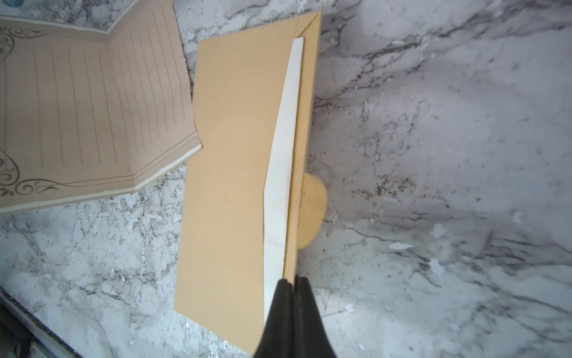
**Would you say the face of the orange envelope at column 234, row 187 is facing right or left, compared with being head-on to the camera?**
Left

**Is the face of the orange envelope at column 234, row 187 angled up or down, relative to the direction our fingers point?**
Up

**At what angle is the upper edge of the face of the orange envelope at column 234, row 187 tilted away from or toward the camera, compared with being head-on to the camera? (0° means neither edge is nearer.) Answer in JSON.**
{"direction": "away", "degrees": 1}

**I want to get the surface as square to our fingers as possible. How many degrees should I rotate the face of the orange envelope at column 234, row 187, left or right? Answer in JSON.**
{"turn": "right", "degrees": 28}

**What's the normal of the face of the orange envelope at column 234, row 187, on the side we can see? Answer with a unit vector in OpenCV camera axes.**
[-0.43, -0.04, -0.90]

